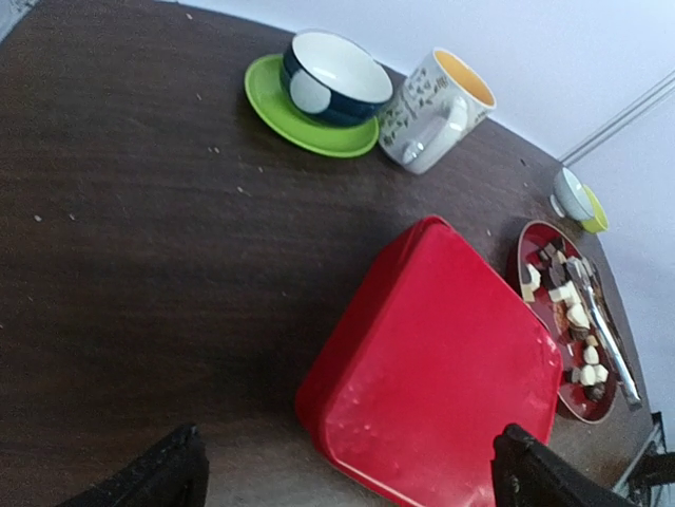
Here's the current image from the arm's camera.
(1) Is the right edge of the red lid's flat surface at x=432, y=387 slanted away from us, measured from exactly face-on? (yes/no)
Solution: yes
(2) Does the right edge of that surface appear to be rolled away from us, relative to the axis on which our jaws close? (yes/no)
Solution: yes
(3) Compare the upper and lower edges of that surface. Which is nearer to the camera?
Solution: the lower edge
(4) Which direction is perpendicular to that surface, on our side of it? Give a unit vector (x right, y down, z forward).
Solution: (0.44, -0.41, -0.80)
